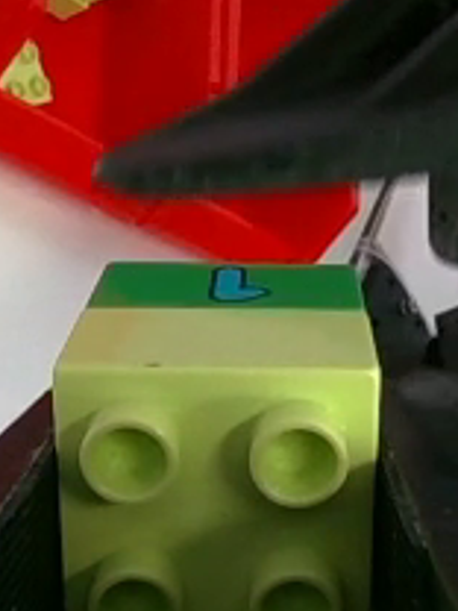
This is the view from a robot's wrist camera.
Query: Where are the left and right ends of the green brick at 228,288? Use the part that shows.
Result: 92,287 and 362,288
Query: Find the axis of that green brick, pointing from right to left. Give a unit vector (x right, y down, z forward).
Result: (-0.99, 0.00, -0.11)
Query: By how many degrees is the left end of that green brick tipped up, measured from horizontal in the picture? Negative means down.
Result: 0
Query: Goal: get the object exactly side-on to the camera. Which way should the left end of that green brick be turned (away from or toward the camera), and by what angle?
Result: turn it away from the camera by 6 deg
